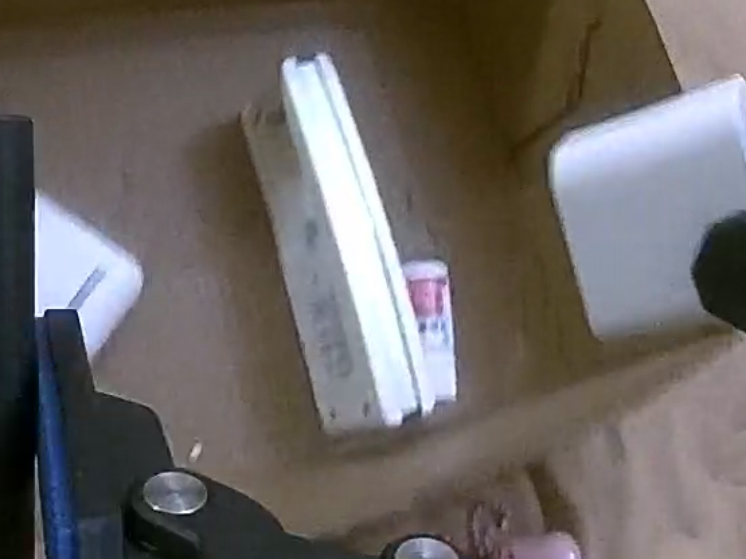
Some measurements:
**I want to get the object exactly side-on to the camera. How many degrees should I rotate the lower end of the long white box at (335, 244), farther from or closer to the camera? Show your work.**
Ends: lower (376, 432); upper (283, 58)
Axis, upper to lower (right, down, forward): x=0.26, y=0.96, z=-0.07
Result: Turn it farther from the camera by 7 degrees.

